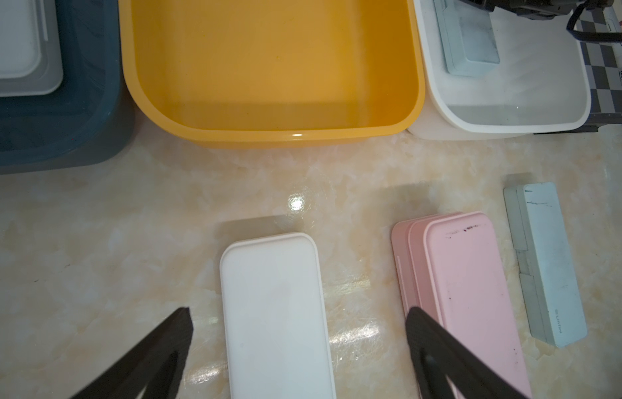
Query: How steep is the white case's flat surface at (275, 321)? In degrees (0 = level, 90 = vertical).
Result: 2 deg
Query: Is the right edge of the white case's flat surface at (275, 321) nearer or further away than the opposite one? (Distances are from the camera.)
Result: further away
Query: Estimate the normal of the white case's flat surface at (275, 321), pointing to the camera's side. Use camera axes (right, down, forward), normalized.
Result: [0.30, -0.11, -0.95]
